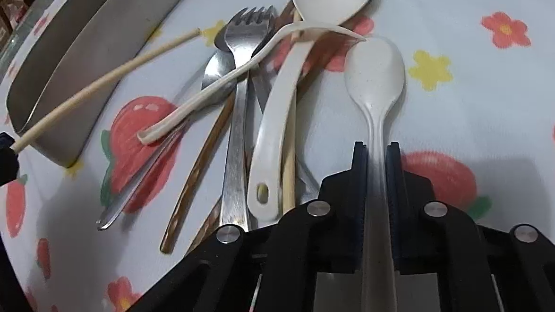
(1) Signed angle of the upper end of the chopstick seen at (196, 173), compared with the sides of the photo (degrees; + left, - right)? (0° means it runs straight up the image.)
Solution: -24
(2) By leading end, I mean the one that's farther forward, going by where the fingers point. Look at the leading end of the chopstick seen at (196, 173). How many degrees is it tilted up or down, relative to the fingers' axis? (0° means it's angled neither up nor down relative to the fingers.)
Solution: up by 41°
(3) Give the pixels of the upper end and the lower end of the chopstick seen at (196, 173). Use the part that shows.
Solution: (235, 96) and (164, 253)
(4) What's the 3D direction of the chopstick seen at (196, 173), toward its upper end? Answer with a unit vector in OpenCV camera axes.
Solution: x=0.41, y=-0.89, z=0.20
